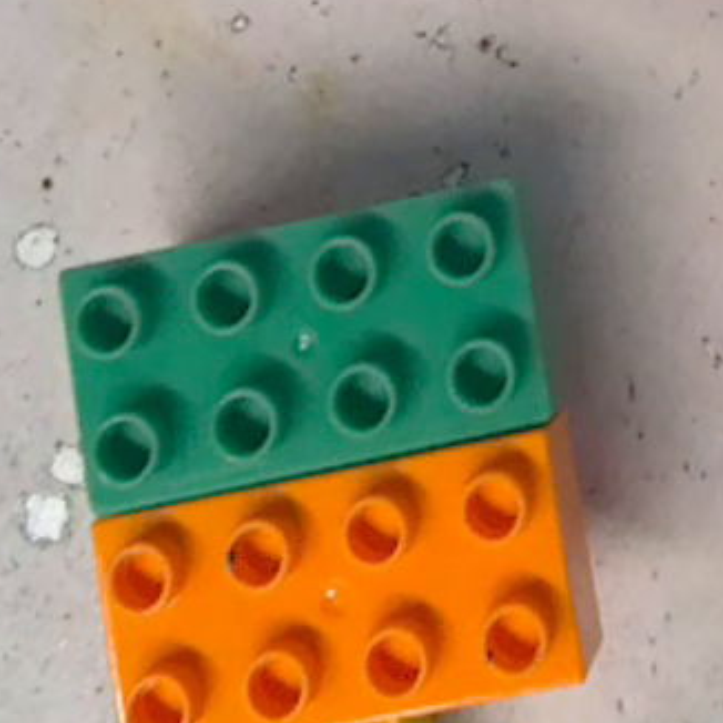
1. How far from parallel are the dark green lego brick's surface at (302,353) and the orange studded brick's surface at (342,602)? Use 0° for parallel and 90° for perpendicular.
2°
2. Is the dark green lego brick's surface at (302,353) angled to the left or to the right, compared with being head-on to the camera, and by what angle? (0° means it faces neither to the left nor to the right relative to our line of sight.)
16° left
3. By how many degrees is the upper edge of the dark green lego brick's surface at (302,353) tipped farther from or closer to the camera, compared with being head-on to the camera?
5° closer
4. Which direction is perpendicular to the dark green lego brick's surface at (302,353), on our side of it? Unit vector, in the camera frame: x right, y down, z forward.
x=-0.24, y=0.10, z=-0.97
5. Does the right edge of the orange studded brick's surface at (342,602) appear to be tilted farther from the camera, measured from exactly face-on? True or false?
False
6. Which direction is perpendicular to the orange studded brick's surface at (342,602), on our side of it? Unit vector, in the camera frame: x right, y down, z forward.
x=-0.27, y=0.07, z=-0.96
